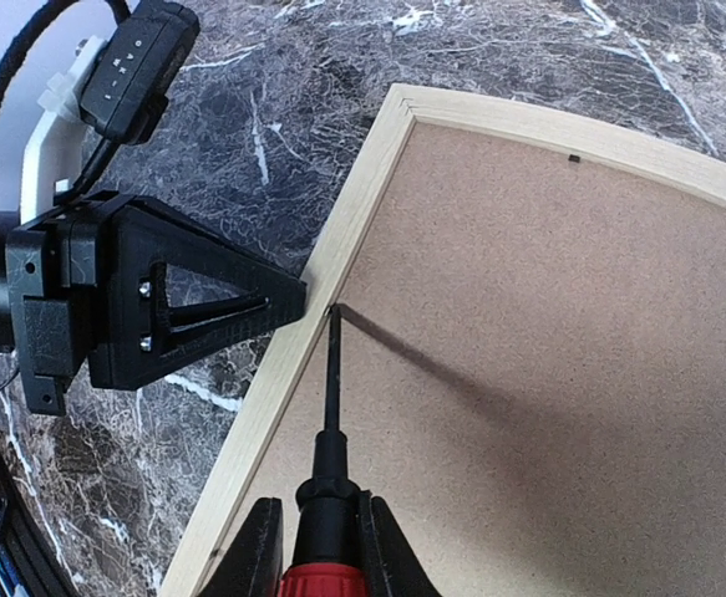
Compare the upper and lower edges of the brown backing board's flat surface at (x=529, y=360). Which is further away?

The upper edge.

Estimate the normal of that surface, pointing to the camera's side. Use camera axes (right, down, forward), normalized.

x=-0.36, y=-0.28, z=-0.89

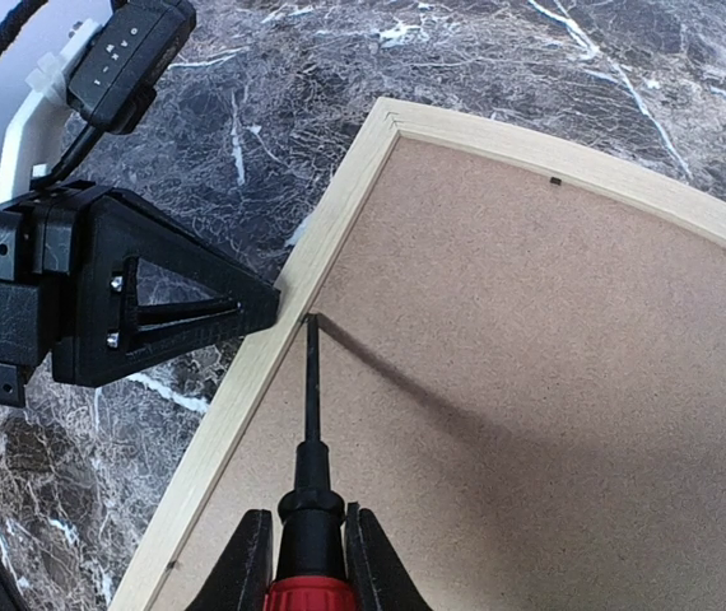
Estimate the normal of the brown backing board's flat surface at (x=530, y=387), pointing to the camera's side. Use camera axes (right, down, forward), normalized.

x=-0.25, y=-0.31, z=-0.92

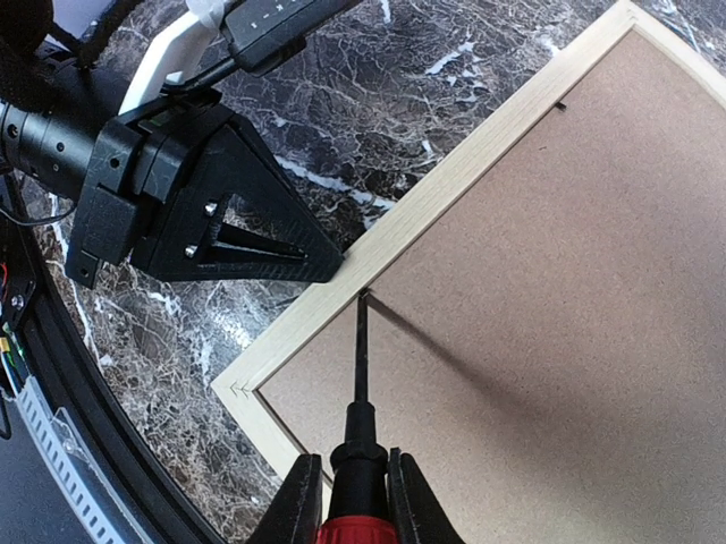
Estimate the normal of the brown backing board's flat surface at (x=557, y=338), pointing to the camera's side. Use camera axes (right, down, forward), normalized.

x=-0.24, y=-0.16, z=-0.96

